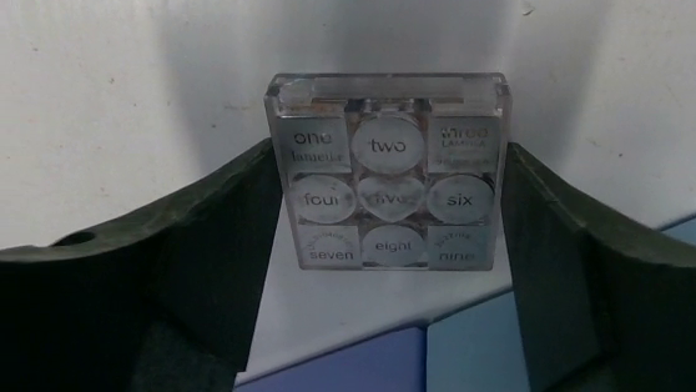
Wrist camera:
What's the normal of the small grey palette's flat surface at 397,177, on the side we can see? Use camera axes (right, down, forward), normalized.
(-0.13, 0.68, -0.72)
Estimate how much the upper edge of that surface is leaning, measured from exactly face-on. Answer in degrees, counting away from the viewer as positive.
-41
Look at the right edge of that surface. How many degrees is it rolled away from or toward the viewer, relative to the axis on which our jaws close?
Toward by 1°
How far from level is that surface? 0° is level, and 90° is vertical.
2°
